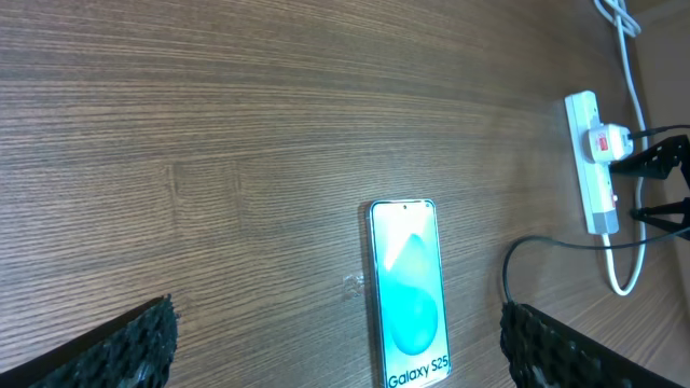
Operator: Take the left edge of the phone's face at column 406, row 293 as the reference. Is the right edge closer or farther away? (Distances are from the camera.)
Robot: Farther away.
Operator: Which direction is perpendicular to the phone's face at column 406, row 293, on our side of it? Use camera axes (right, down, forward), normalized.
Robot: [0.53, -0.14, -0.84]
